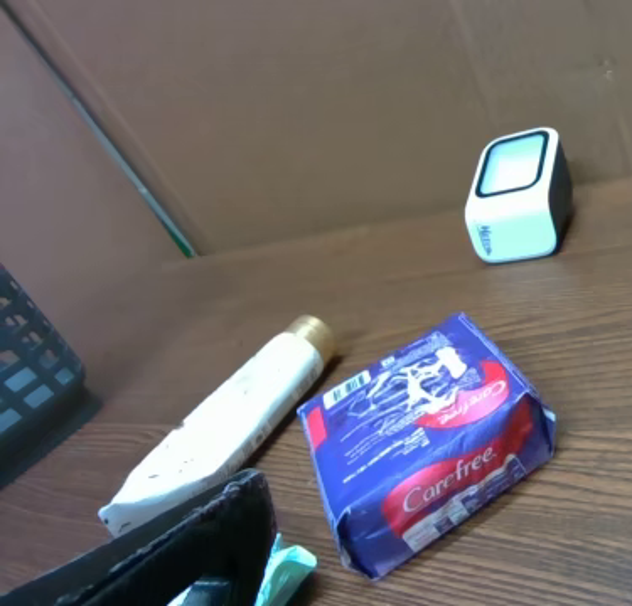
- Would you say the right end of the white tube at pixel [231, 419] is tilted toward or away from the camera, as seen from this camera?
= Away.
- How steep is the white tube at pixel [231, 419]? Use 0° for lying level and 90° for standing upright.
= 3 deg.
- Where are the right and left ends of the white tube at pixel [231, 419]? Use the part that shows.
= [328, 328] and [110, 533]
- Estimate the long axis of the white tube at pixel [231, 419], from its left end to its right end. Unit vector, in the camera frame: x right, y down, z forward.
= x=0.62, y=-0.57, z=0.54
